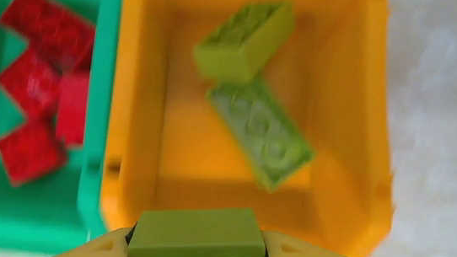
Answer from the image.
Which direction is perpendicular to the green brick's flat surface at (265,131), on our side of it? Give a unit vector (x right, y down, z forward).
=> x=0.06, y=-0.13, z=-0.99
